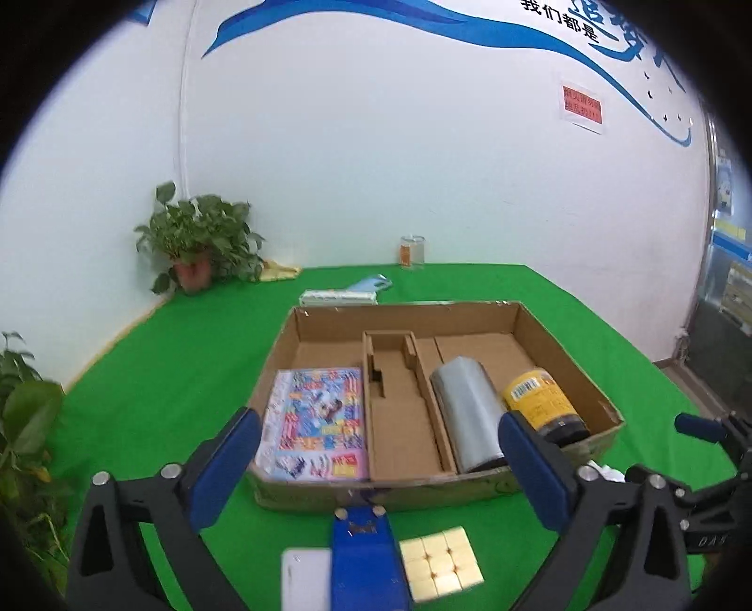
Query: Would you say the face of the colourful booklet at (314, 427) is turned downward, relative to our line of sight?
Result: no
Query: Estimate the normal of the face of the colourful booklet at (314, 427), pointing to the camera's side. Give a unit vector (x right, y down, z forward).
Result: [-0.04, -0.90, -0.43]
